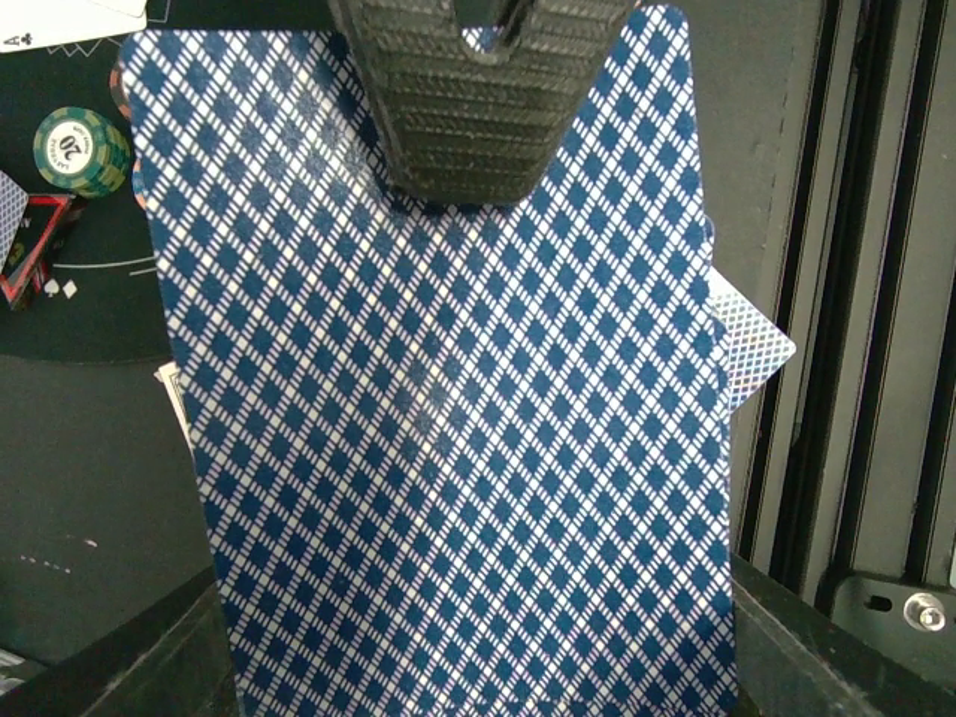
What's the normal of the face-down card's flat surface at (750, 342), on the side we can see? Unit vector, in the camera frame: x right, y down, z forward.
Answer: [-0.15, -0.02, -0.99]
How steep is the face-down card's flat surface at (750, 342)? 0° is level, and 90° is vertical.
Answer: 2 degrees.
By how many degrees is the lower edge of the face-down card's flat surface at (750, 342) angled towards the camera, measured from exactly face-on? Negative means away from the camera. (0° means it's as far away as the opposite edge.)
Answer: 3
